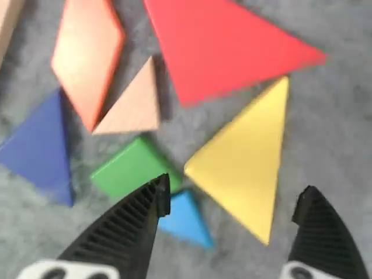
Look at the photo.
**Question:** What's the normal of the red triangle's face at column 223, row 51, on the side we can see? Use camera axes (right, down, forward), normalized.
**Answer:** [-0.02, 0.35, -0.94]

